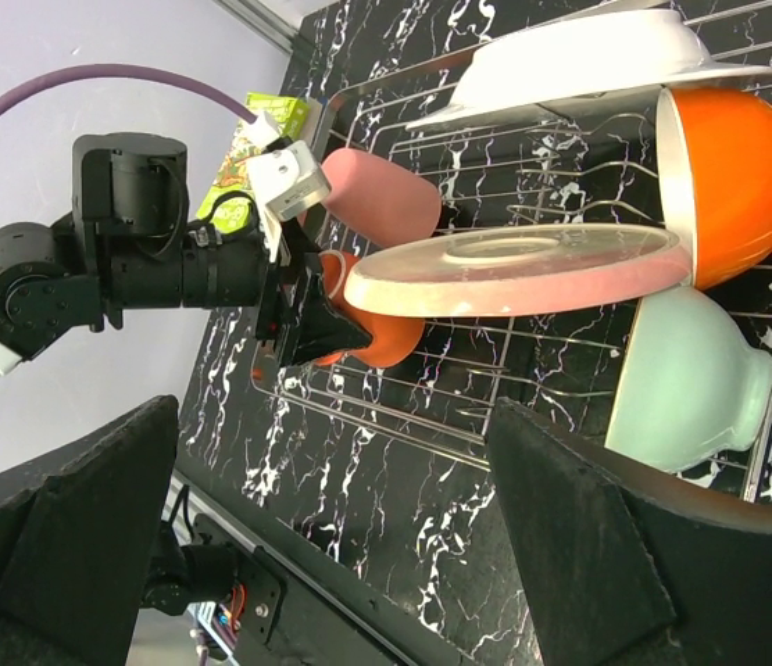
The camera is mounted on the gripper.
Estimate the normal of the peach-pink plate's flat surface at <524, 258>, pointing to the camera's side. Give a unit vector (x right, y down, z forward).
[-0.12, -0.95, -0.30]
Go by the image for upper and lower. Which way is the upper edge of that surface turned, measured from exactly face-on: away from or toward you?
away from me
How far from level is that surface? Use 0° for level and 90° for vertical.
58°
